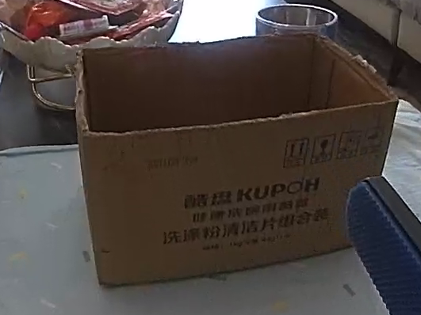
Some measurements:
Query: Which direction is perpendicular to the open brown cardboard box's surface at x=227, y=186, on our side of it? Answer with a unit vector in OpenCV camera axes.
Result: x=0.23, y=0.57, z=-0.79
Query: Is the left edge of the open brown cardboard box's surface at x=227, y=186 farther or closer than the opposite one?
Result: Closer.
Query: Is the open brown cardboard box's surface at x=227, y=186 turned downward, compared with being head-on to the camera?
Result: Yes.
